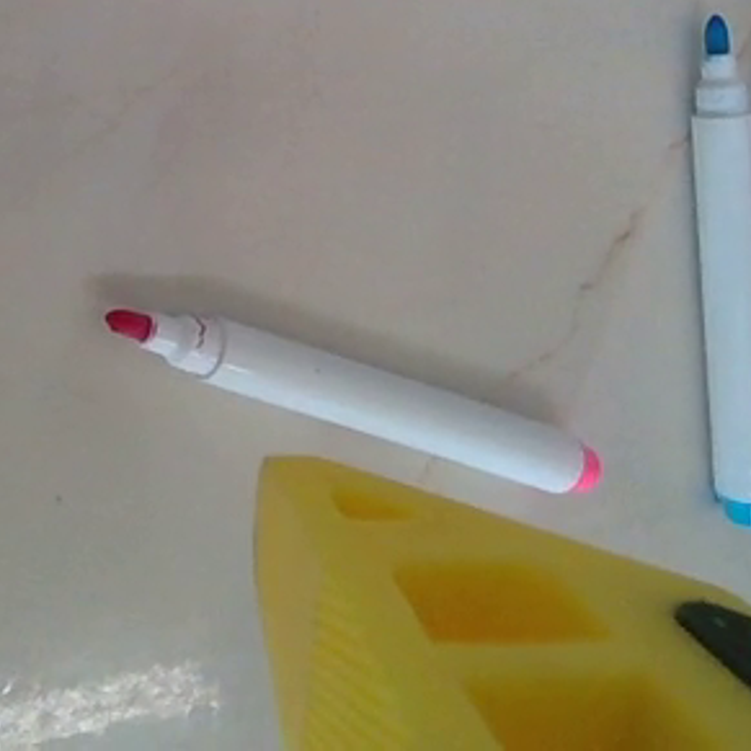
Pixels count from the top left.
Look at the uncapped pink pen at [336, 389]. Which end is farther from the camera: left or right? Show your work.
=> Ends: right [600, 477]; left [105, 312]
Axis, left to right (right, down, forward): x=0.75, y=0.24, z=0.61
Result: right
